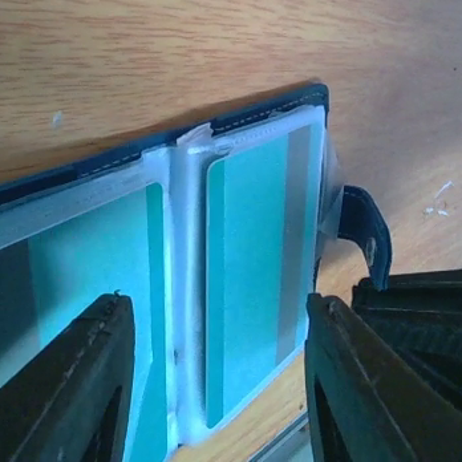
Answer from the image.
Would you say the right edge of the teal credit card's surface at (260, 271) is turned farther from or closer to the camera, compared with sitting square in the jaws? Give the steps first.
Normal (right, down, forward): [0.76, 0.30, -0.57]
Line between the fingertips: [1.00, 0.01, 0.02]
Result: Farther from the camera.
